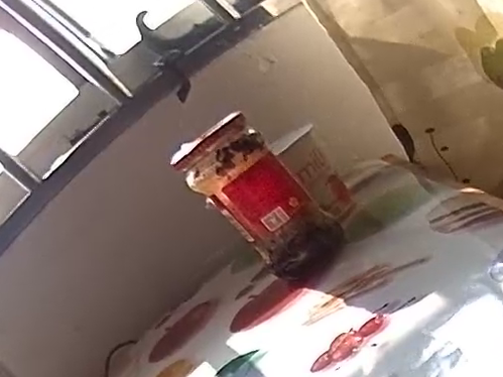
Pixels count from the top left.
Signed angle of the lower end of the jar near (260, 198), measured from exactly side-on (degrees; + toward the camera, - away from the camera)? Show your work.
Ends: lower (320, 266); upper (198, 133)
Axis, upper to lower (right, down, forward): (0.64, 0.76, 0.10)
Result: -7

